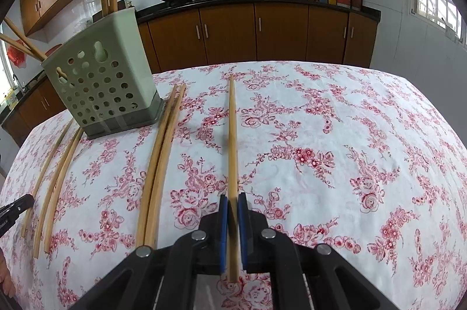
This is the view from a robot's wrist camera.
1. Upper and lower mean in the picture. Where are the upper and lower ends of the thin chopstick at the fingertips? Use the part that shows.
[232, 74] and [234, 282]
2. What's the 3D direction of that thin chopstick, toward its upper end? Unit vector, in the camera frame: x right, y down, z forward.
[-0.01, -0.77, 0.64]
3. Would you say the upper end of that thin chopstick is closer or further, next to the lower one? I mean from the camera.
Further
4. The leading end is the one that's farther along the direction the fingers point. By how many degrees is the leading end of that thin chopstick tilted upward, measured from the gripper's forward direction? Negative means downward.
36
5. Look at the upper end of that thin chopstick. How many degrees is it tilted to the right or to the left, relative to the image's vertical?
Left by 1 degree
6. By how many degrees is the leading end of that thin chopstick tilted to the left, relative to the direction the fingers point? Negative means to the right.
0
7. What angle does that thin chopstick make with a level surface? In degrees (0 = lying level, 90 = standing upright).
0 degrees
